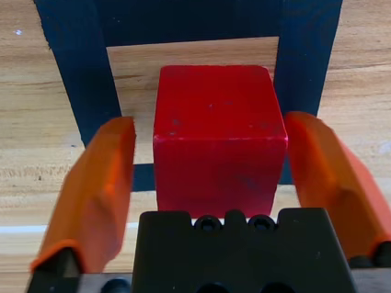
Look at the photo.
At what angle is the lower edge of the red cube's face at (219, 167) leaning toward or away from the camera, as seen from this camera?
away by 47°
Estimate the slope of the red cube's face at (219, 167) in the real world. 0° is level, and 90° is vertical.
1°
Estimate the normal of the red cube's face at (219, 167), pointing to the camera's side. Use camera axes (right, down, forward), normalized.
[0.01, 0.69, -0.72]
